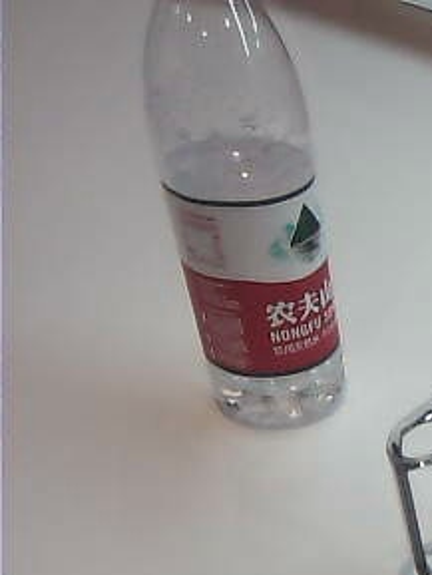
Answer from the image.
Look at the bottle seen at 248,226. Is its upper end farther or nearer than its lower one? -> nearer
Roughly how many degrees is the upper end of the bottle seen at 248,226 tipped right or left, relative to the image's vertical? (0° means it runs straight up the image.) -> left by 10 deg
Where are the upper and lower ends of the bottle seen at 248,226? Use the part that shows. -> 207,0 and 285,426
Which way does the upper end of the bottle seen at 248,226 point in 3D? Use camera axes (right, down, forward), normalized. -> [-0.14, -0.82, -0.56]
